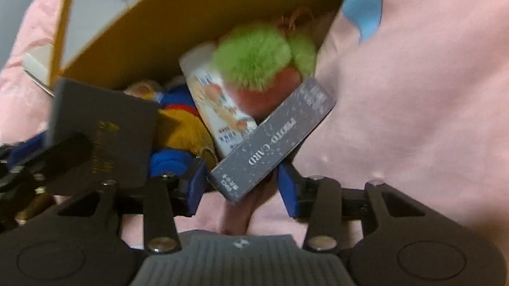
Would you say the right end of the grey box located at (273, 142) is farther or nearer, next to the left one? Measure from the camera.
farther
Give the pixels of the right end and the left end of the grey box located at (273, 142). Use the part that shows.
(325, 90) and (220, 192)
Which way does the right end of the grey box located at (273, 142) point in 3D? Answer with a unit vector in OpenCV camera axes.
x=0.70, y=-0.65, z=0.28
